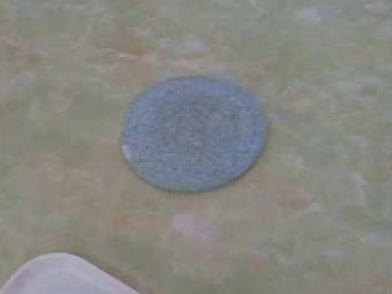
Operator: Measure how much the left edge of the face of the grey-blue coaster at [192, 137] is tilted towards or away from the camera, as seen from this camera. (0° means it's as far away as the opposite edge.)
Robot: away by 1°
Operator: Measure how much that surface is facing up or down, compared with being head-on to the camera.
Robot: up by 41°
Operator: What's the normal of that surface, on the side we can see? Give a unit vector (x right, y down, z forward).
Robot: x=-0.01, y=-0.64, z=-0.76
